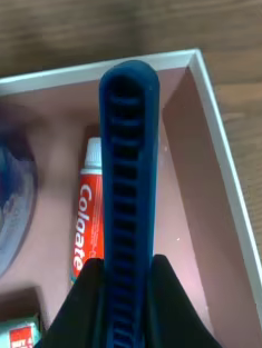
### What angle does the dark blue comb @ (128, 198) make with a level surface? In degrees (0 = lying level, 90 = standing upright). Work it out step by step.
Ends: lower (126, 347); upper (129, 61)
Axis, upper to lower (right, down, forward): [-0.01, 0.92, 0.40]
Up: [0.08, -0.13, -0.99]
Result: 30 degrees

